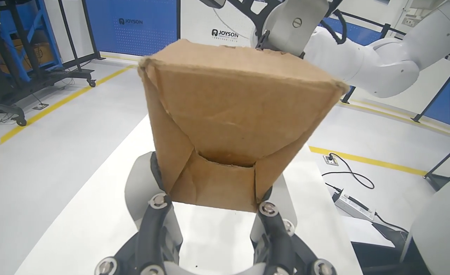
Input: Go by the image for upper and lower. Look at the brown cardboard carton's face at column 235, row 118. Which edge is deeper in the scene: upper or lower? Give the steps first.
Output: Normal (right, down, forward): [-0.04, 0.55, -0.83]
Result: lower
